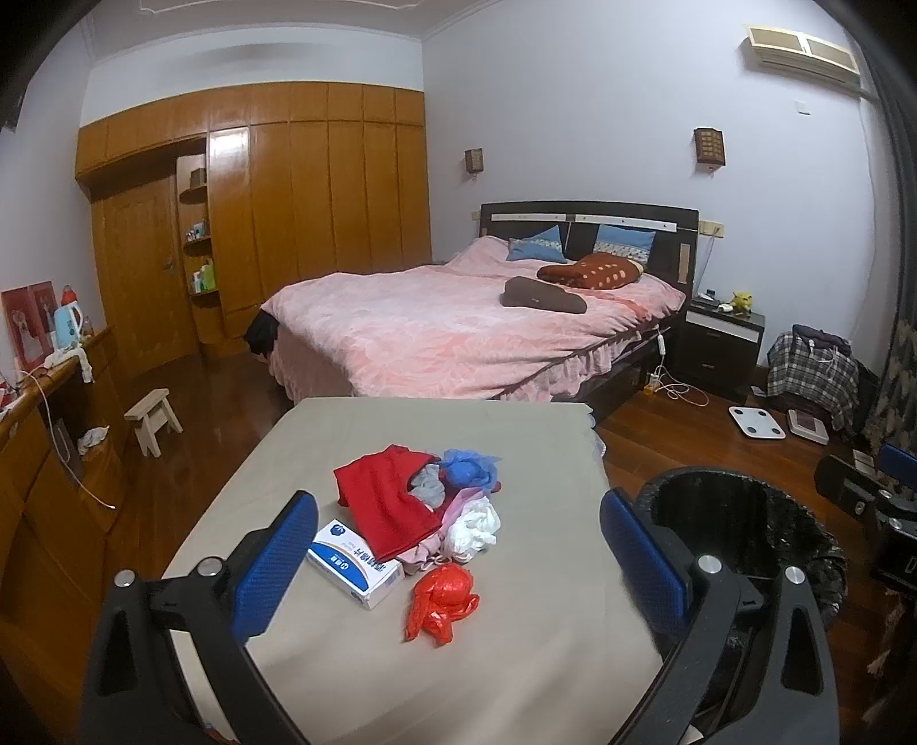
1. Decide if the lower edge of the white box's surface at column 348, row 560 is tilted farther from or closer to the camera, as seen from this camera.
closer
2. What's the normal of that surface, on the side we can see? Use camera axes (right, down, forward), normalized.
(-0.04, -0.91, -0.41)
